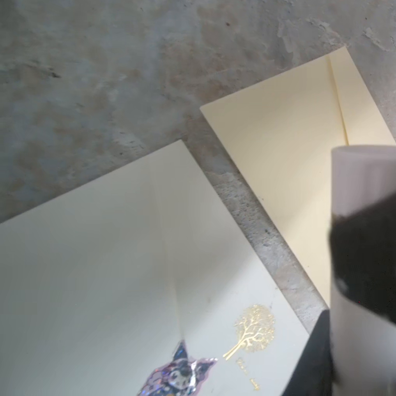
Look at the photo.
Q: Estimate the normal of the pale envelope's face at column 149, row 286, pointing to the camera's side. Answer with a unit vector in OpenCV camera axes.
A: (-0.07, -0.04, -1.00)
